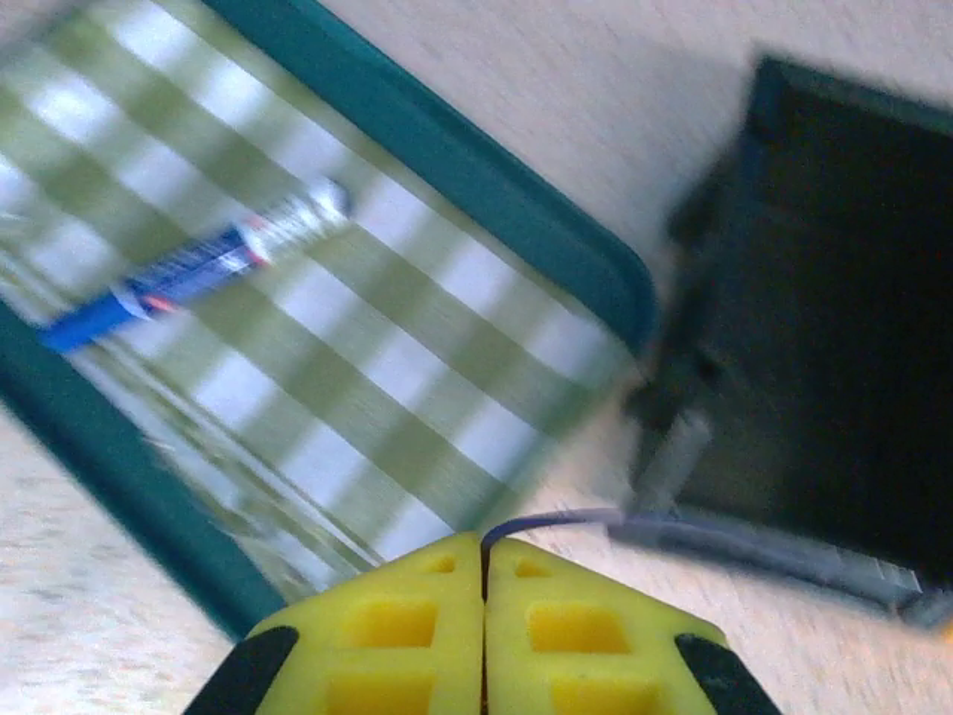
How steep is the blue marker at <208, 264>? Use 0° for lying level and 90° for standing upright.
3 degrees
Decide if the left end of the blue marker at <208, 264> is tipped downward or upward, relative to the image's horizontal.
downward
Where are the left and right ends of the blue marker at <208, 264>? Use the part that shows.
<44, 343> and <349, 197>
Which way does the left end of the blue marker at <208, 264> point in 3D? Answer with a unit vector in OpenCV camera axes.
x=-0.87, y=0.47, z=-0.16
